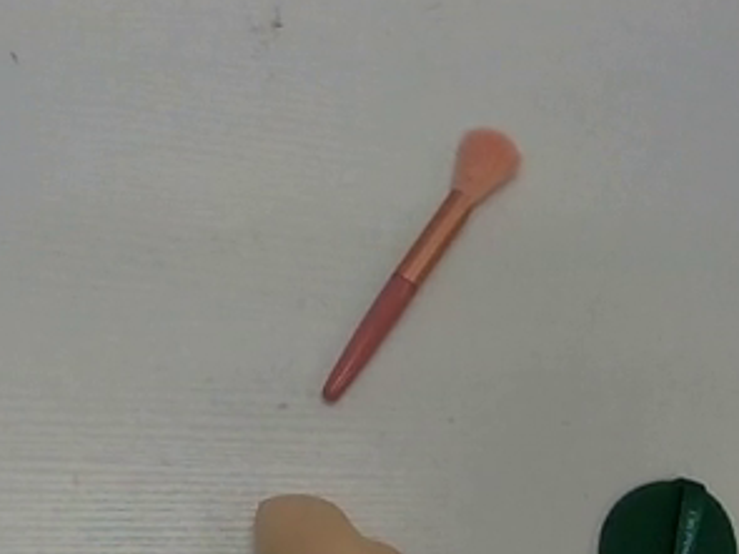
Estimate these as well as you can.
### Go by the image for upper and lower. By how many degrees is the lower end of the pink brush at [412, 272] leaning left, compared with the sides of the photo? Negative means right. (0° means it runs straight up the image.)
34

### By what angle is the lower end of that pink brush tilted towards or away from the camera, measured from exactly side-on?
24° towards

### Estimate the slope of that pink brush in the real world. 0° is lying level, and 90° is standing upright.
1°

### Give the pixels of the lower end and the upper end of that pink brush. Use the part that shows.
[326, 399] and [505, 135]

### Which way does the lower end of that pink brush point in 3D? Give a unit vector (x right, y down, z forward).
[-0.54, 0.76, -0.37]

